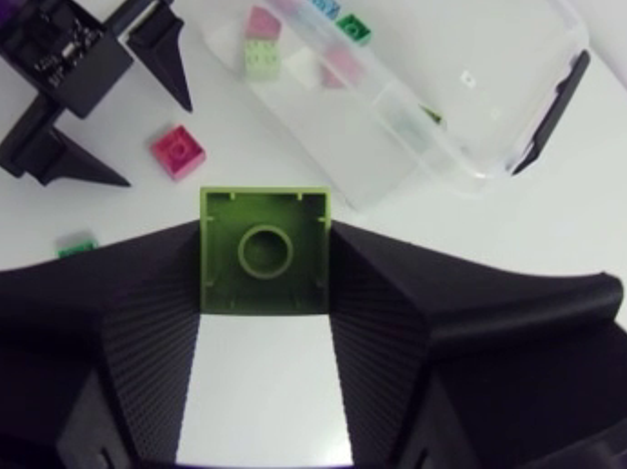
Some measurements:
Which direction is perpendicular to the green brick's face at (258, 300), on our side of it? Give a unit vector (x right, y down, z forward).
[0.10, 0.12, -0.99]
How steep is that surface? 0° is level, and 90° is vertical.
19°
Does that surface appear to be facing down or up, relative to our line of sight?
down
